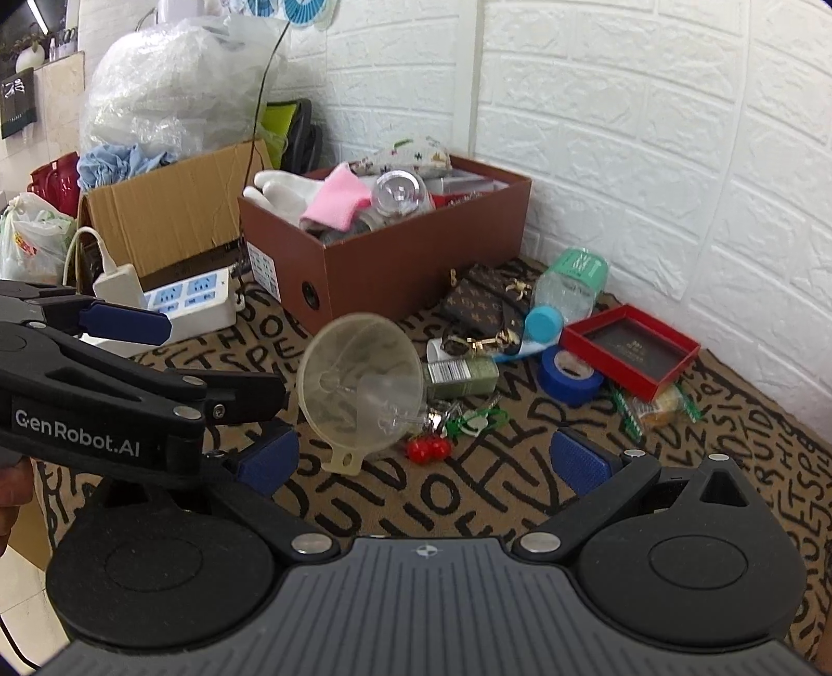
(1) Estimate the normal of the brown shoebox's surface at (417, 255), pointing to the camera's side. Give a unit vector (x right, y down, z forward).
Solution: (0.69, 0.51, -0.51)
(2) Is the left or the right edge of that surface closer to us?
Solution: The left edge.
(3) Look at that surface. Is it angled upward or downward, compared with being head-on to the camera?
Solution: Downward.
